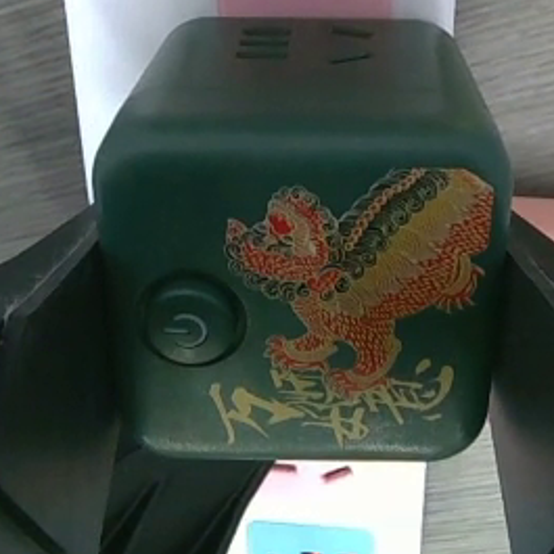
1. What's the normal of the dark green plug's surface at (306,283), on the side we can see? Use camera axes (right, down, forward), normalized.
(-0.06, 0.53, -0.85)
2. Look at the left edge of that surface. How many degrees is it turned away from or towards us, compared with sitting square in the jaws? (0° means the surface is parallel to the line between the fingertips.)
0 degrees
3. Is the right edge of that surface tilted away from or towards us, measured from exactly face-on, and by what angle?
Towards by 2 degrees
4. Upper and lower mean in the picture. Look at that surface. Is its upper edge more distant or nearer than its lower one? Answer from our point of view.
Nearer
